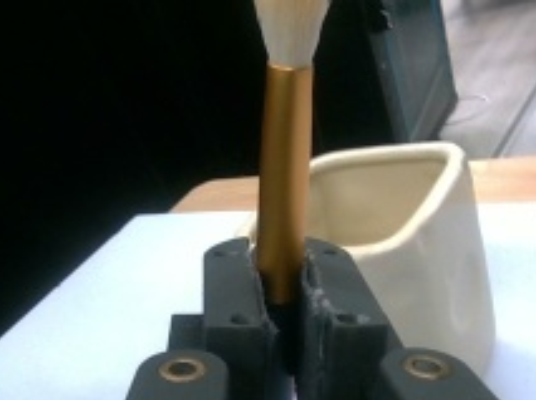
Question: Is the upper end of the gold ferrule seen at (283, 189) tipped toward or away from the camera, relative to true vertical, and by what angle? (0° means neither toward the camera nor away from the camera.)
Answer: 15 degrees away

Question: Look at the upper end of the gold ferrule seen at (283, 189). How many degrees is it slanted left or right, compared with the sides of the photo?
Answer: 3 degrees right

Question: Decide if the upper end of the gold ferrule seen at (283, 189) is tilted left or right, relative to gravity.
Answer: Right

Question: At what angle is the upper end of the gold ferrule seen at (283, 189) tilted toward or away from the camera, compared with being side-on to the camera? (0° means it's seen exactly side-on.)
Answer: 8 degrees toward

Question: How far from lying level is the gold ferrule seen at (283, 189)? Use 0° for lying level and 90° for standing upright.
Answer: 62 degrees

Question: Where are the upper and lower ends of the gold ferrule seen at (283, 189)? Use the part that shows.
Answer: (290, 66) and (277, 303)

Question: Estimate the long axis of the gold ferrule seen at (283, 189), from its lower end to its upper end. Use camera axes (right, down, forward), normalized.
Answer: [0.04, -0.99, -0.15]

